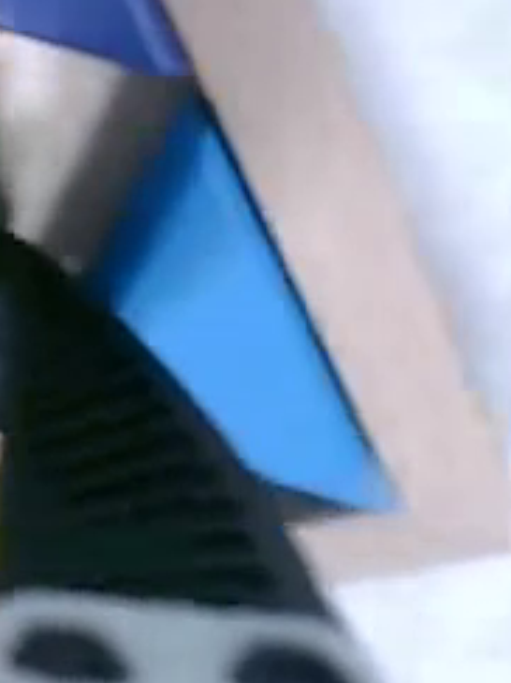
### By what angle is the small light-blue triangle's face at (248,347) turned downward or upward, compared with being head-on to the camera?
down by 46 degrees

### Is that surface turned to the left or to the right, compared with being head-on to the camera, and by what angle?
right by 3 degrees

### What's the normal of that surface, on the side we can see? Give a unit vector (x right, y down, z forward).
[0.04, 0.72, -0.70]

